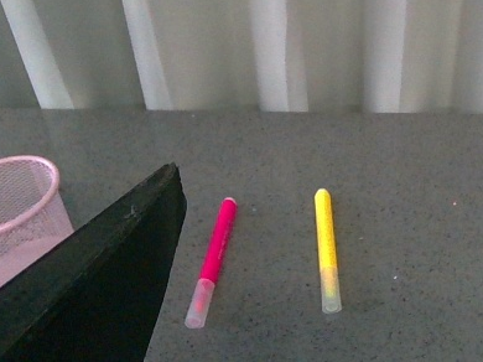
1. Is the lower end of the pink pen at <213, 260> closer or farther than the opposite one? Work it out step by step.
Ends: lower <193, 328>; upper <231, 197>
Axis, upper to lower (right, down, forward): (-0.18, 0.68, -0.71)
Result: Closer.
